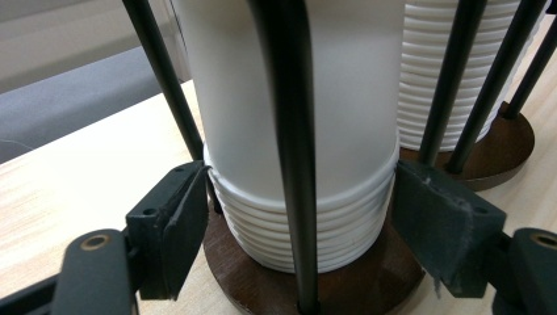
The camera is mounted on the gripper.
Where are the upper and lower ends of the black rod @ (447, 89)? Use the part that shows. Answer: (472, 0) and (425, 164)
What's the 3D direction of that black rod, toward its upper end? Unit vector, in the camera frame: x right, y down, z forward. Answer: [-0.12, -0.76, -0.64]
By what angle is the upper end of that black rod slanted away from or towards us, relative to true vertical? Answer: away by 2°
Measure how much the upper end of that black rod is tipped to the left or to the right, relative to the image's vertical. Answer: right by 16°
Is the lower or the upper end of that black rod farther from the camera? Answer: lower
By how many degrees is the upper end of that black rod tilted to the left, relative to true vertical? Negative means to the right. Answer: 2
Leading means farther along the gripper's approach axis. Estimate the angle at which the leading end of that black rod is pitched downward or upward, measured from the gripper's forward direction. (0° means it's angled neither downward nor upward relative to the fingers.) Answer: down by 67°
